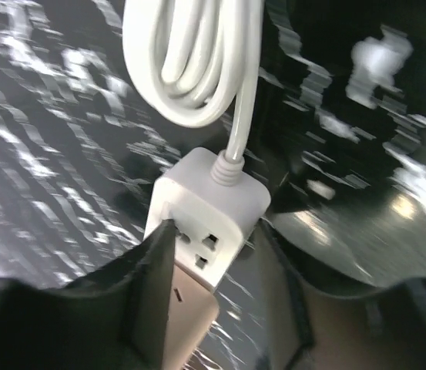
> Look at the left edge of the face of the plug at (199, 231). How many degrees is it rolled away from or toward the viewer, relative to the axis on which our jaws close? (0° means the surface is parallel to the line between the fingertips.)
30° away
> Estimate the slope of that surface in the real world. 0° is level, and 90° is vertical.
7°
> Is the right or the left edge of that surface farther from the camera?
left
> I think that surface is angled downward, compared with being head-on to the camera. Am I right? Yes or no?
yes
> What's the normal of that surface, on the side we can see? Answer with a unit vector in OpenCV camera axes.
[-0.51, 0.40, -0.76]
